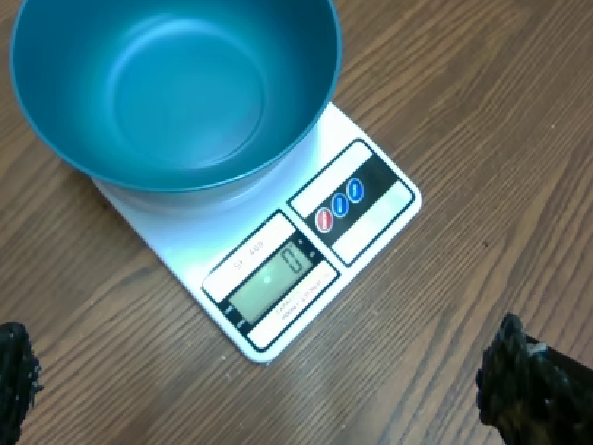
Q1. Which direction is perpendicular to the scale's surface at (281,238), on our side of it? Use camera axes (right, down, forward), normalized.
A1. (0.16, -0.19, -0.97)

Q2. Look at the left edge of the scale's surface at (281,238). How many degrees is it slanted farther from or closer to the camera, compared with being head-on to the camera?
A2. 8° closer

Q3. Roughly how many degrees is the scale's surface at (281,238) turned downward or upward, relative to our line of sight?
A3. 9° up

